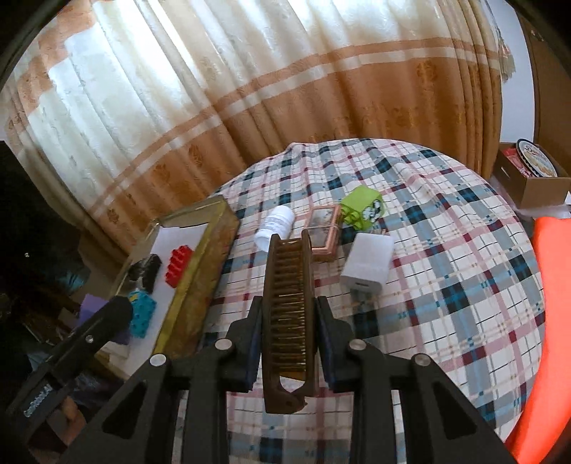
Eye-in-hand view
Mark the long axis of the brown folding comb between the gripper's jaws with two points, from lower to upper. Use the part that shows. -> (284, 413) and (290, 229)
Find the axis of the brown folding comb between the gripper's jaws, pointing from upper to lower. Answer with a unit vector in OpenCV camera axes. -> [-0.04, 0.78, -0.62]
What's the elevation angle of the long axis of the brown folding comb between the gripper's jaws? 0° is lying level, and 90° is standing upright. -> 7 degrees
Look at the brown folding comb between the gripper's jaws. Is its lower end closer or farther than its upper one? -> closer
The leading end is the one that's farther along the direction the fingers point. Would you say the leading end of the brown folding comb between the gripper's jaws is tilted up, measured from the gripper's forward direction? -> yes
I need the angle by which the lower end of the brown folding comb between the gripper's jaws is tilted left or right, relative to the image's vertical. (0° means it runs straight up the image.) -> 2 degrees left
